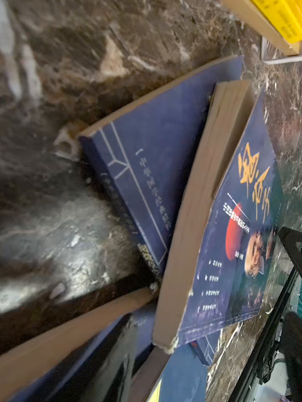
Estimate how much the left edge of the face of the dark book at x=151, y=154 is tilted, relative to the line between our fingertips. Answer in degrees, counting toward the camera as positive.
58

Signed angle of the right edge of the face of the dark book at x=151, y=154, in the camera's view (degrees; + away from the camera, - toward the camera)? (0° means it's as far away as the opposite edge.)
45

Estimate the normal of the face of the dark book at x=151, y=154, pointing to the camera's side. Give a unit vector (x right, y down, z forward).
(0.70, 0.14, -0.70)

